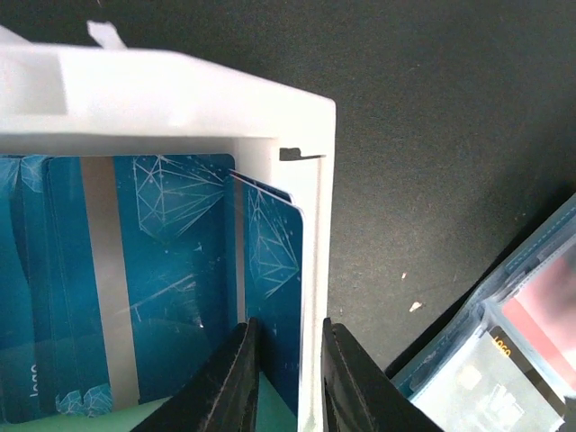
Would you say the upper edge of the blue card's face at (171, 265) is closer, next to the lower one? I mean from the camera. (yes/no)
yes

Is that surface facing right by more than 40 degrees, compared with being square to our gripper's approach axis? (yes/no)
no

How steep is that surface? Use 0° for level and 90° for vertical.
2 degrees

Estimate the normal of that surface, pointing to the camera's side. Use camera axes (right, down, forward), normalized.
[0.28, 0.22, -0.93]

